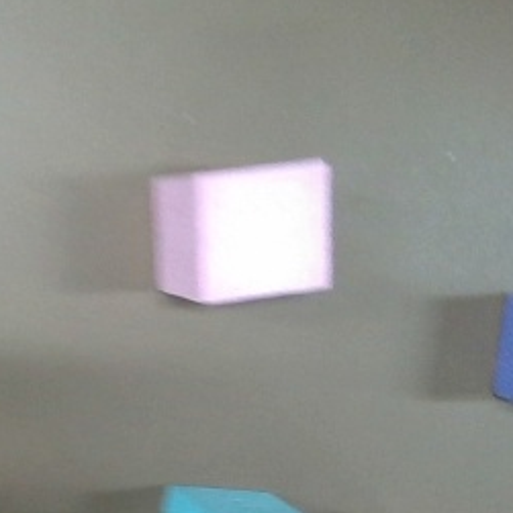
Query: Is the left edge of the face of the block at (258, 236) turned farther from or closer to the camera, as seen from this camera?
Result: closer
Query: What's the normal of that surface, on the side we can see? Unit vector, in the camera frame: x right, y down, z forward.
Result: (0.46, 0.00, -0.89)
